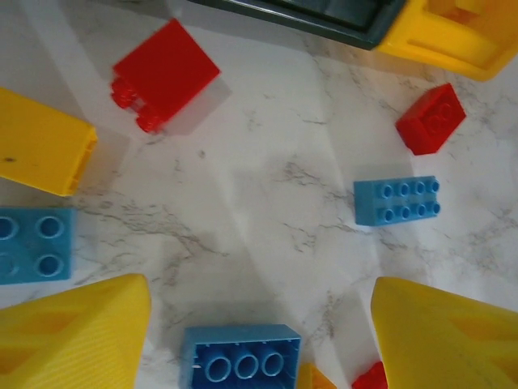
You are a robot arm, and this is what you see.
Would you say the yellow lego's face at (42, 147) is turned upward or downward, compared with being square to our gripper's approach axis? Upward
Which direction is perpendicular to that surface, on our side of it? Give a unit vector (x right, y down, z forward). x=0.41, y=0.01, z=-0.91
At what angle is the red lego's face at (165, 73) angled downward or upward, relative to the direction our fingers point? 29° upward
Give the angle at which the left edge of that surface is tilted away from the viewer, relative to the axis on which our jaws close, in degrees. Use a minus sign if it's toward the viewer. -24
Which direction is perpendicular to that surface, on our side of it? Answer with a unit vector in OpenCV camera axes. x=0.39, y=0.01, z=-0.92
